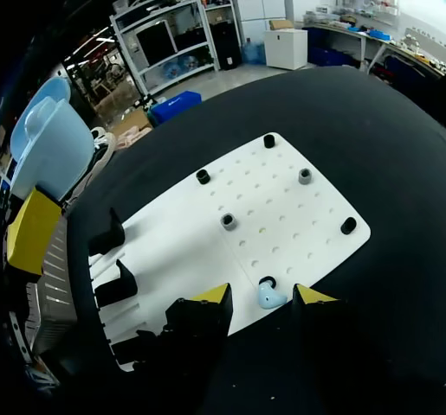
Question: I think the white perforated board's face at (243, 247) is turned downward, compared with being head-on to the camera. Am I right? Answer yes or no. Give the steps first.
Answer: Normal (right, down, forward): [-0.29, -0.46, -0.84]
Result: no

